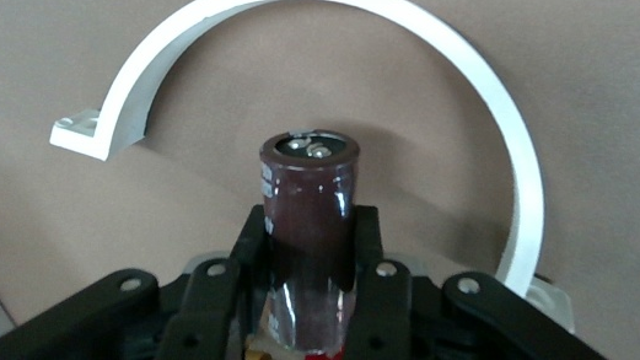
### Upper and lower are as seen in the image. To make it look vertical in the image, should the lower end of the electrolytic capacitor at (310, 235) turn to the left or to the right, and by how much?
turn it right by 1°

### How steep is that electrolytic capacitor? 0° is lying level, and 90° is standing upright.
3°

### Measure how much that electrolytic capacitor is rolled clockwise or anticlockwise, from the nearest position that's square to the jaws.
clockwise by 3°

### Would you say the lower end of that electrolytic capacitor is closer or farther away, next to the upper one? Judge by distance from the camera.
farther away

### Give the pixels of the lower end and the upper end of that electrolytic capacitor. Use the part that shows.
(307, 356) and (312, 130)

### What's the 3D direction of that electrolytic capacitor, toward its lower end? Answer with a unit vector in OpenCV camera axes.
(-0.02, 0.94, 0.34)

